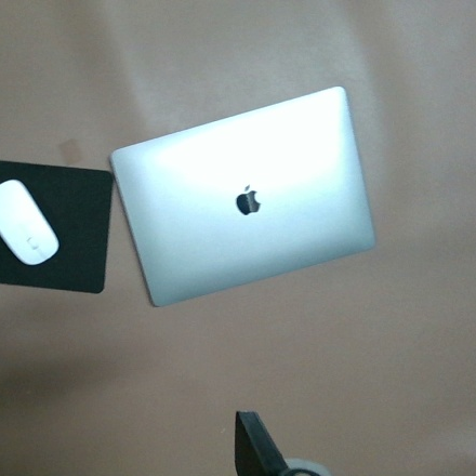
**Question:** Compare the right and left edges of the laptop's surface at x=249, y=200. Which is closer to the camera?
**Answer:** Left

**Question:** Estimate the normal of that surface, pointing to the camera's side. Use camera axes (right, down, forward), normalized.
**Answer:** x=0.22, y=0.08, z=-0.97

